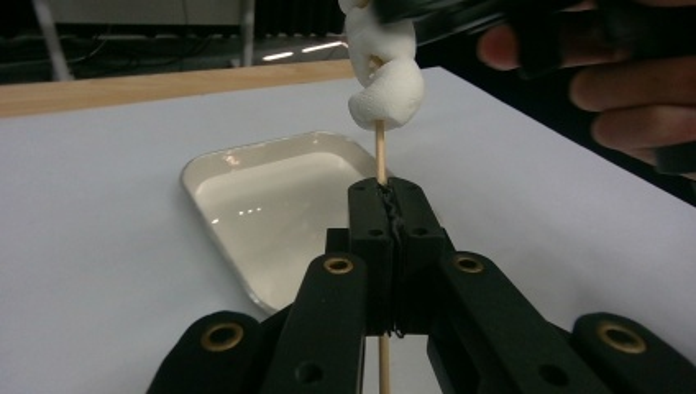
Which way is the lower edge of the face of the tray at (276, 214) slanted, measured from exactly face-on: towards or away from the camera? Towards the camera.
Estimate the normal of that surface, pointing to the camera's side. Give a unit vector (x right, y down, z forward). (0.21, -0.74, -0.64)
